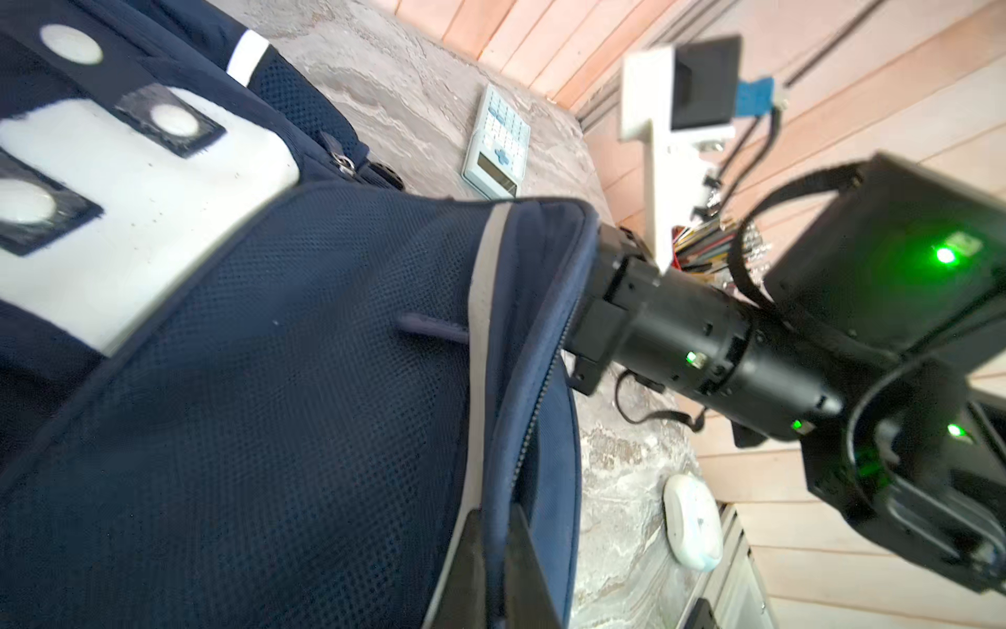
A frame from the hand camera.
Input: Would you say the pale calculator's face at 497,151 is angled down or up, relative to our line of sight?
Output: up
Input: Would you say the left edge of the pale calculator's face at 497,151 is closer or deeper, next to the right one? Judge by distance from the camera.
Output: closer
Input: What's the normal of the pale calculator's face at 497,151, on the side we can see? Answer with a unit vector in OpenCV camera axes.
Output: (0.66, -0.32, -0.68)
